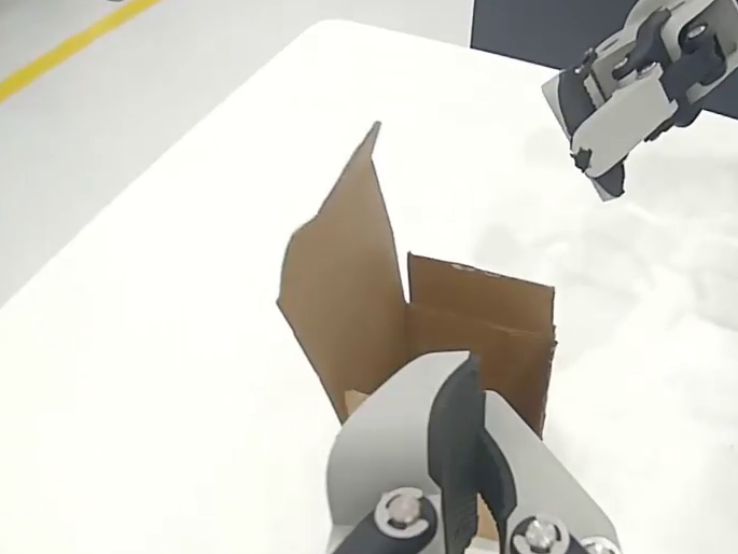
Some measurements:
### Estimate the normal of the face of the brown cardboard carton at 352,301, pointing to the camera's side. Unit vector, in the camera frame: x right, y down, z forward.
x=0.91, y=0.13, z=-0.40

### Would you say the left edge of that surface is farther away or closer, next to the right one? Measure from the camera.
closer

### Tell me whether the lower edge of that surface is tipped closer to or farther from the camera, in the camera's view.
farther

